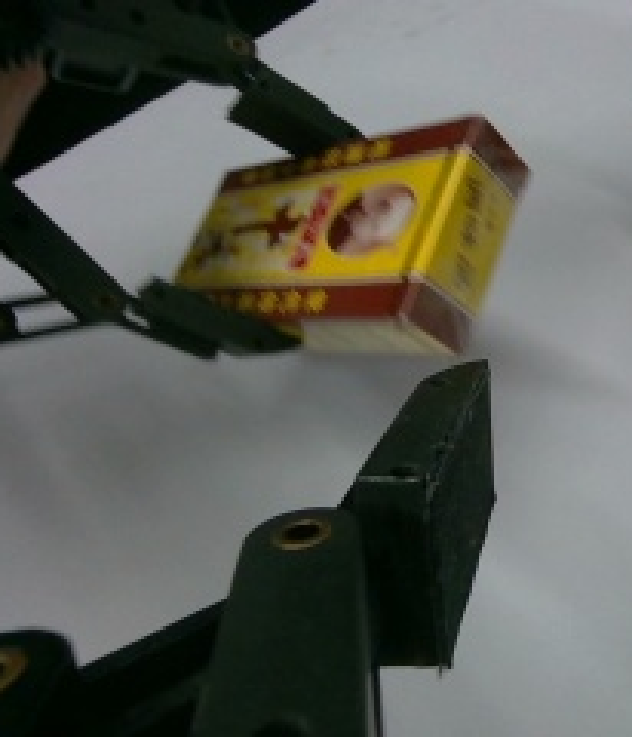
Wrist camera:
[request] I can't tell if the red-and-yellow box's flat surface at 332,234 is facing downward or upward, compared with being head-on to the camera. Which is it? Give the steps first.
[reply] Normal (right, down, forward): (-0.75, -0.37, -0.55)
Result: Up
